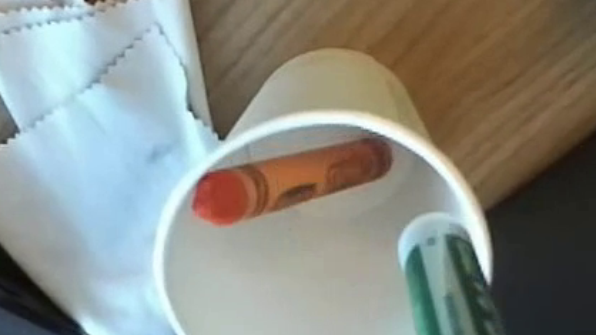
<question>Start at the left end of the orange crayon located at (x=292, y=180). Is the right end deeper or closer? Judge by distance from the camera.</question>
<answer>deeper</answer>
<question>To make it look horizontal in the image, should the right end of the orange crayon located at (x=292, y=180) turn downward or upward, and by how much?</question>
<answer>turn it down by 16 degrees</answer>
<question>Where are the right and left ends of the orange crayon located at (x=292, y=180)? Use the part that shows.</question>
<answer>(x=392, y=152) and (x=193, y=208)</answer>
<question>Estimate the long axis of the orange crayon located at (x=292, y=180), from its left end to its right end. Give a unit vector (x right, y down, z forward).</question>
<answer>x=0.66, y=-0.18, z=0.73</answer>
